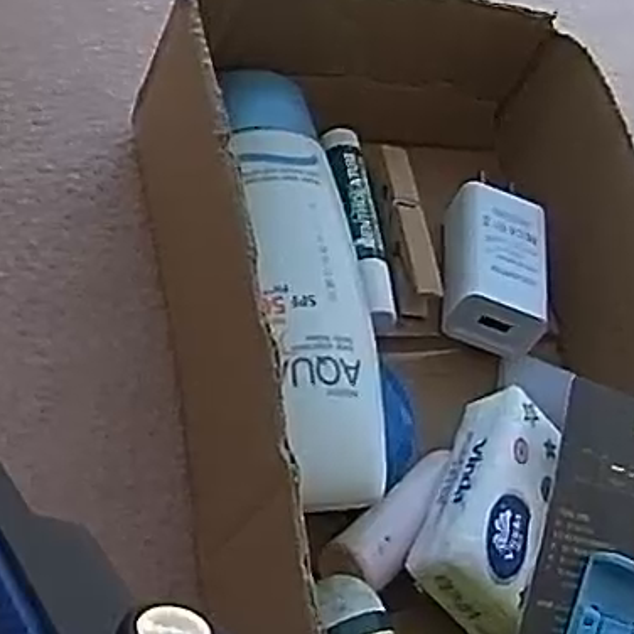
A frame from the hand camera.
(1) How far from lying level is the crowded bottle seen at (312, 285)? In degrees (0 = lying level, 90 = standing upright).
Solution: 3°.
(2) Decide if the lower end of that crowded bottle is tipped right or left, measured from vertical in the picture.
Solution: Right.
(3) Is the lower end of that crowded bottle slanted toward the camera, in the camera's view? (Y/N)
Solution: Y
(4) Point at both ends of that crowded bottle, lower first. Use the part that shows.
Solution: (351, 512) and (251, 63)
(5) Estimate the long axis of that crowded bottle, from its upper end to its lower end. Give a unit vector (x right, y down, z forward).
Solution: x=0.21, y=0.83, z=-0.51
